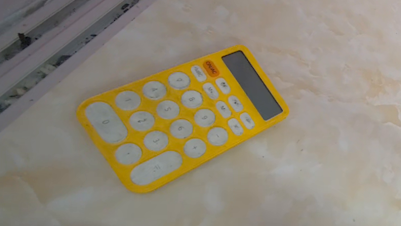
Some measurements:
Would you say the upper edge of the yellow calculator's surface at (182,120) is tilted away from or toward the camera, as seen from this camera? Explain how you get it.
Normal (right, down, forward): x=0.01, y=-0.36, z=-0.93
Result: Away
